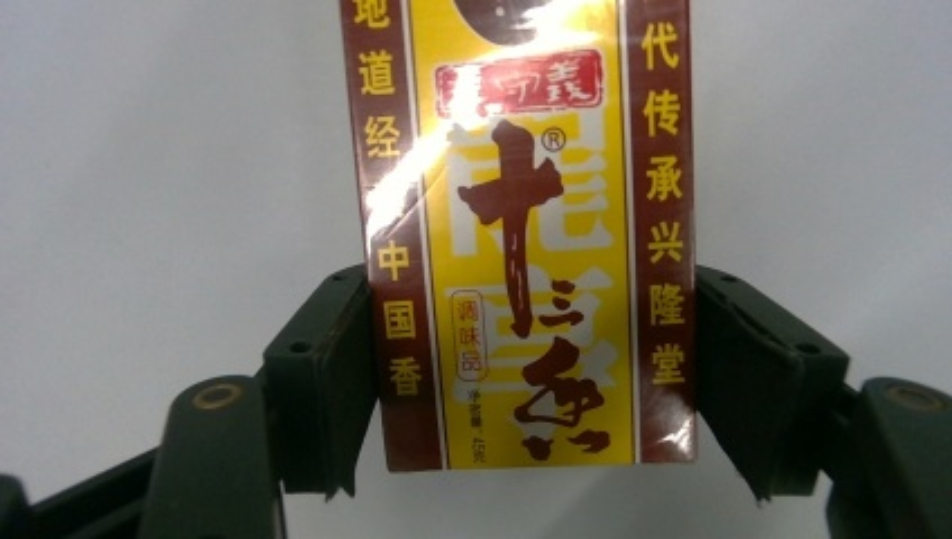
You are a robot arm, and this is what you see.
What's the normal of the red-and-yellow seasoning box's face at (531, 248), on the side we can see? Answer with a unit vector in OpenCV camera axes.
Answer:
[-0.09, 0.15, -0.98]
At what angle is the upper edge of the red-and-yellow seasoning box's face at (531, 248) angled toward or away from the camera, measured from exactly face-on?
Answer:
6° toward
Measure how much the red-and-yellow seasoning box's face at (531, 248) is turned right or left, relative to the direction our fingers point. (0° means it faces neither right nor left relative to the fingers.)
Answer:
5° left
